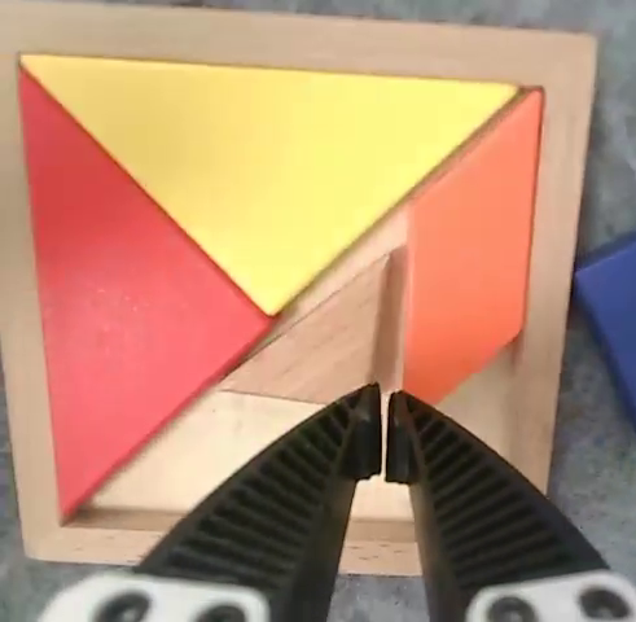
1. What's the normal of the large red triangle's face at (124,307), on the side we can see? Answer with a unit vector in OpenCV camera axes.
[-0.16, 0.24, -0.96]
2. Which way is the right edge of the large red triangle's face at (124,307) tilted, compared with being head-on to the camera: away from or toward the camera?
toward
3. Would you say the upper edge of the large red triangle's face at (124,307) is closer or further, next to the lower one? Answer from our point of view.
closer
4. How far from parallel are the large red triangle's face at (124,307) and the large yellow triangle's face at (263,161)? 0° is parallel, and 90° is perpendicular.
1°
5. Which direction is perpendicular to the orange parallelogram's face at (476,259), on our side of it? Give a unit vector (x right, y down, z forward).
[-0.14, 0.26, -0.96]
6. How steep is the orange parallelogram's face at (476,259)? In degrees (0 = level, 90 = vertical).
1°
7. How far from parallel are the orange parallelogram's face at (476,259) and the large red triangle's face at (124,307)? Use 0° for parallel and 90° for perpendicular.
2°
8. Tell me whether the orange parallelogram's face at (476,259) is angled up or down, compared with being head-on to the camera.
down
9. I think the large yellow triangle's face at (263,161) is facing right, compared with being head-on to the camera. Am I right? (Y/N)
N
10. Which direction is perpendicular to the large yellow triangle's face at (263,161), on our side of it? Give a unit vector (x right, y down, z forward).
[-0.14, 0.23, -0.96]
